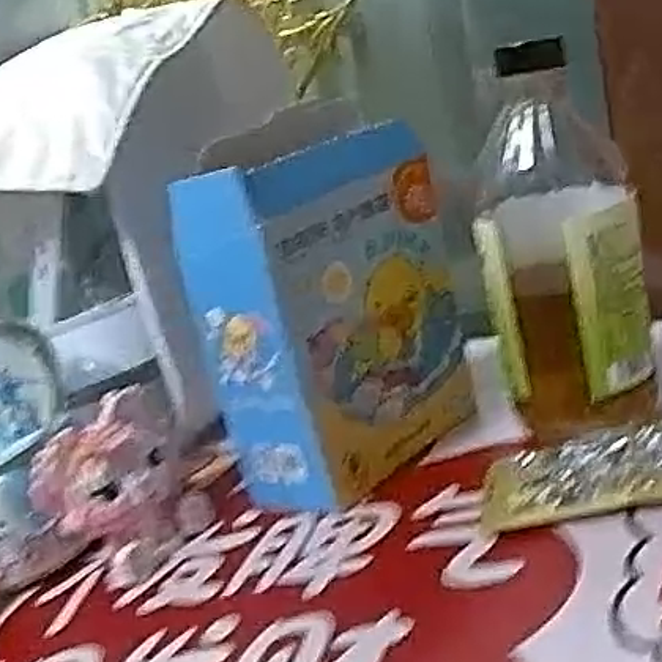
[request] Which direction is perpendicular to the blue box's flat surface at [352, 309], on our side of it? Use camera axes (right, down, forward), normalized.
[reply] x=0.71, y=-0.04, z=-0.71
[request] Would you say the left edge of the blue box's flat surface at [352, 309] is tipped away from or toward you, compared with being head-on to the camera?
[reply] toward me
